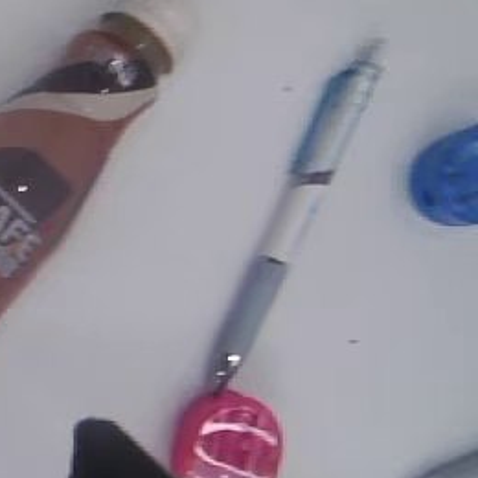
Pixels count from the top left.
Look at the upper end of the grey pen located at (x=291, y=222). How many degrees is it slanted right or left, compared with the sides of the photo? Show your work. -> Ends: upper (x=373, y=38); lower (x=214, y=392)
Result: Right by 24 deg
